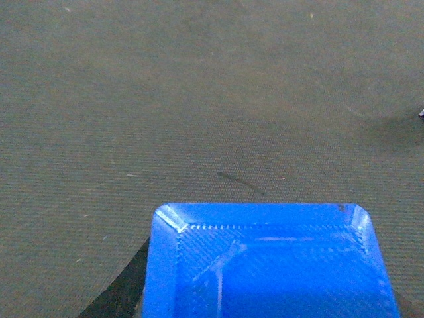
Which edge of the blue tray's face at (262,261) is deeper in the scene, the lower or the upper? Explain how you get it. Normal (right, down, forward): [0.00, -0.57, -0.82]
Result: the upper edge
